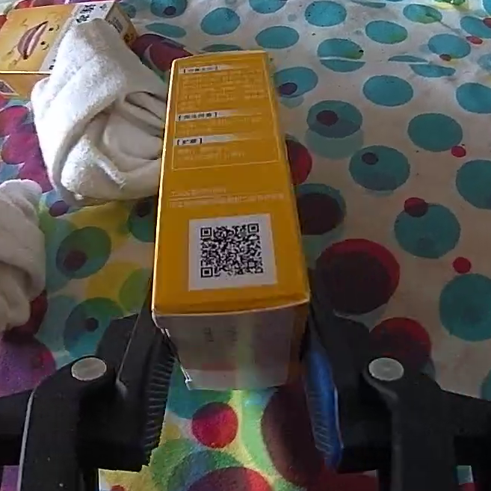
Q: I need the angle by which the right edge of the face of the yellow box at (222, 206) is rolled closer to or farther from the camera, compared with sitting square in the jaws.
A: closer to the camera by 3°
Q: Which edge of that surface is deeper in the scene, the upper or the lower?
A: the upper edge
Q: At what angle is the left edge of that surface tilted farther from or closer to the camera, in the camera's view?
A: farther from the camera by 5°
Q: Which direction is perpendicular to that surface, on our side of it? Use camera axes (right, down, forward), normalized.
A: [-0.03, -0.53, -0.84]
